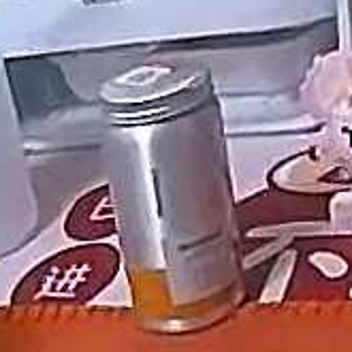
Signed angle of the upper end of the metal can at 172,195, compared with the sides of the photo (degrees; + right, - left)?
-8

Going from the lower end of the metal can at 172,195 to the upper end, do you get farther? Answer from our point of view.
nope

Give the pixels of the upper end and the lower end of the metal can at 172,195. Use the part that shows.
154,61 and 193,330

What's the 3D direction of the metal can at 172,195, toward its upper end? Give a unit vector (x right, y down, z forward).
x=-0.17, y=-0.93, z=-0.33

